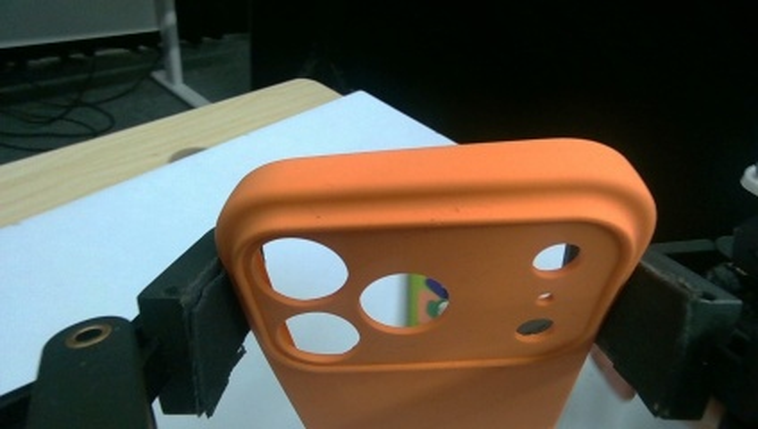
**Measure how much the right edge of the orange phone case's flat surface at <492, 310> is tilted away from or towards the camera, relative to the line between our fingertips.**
1 degree towards

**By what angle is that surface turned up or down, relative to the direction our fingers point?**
19 degrees down

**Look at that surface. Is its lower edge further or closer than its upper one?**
further

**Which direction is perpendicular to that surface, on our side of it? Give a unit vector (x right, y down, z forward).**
[-0.02, 0.59, -0.80]

